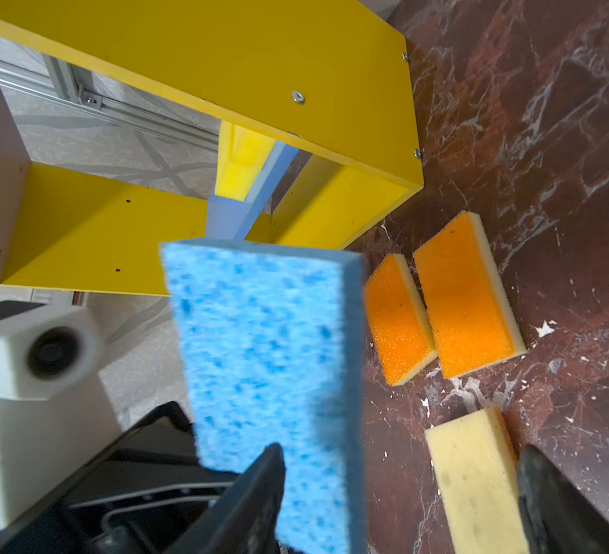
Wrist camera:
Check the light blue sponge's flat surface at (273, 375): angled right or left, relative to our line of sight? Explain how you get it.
Normal (right, down, forward): x=-0.57, y=0.25, z=-0.78
Result: left
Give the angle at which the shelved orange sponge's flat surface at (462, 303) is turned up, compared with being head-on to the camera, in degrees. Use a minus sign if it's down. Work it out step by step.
Normal (right, down, forward): x=-0.92, y=-0.10, z=-0.37
Result: 4
